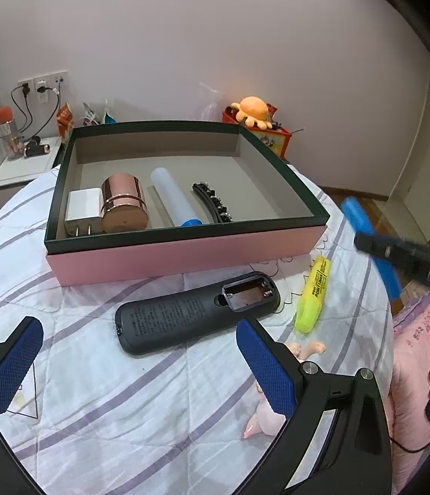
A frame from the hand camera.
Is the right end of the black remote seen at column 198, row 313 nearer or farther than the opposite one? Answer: Farther.
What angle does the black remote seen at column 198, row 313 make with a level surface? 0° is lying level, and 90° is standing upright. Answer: 2 deg.
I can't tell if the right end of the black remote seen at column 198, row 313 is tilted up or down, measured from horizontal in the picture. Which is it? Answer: Up.
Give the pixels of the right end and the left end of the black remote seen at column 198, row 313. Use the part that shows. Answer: column 277, row 284 and column 117, row 335
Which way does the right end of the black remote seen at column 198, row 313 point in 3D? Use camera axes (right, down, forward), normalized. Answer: [0.87, -0.21, 0.45]
